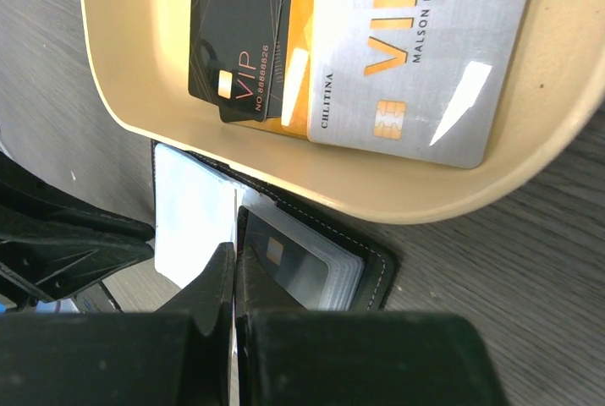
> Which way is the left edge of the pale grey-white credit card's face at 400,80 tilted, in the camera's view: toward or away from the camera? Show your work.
Normal (right, down, forward): x=-0.58, y=0.29, z=-0.76
Result: away from the camera
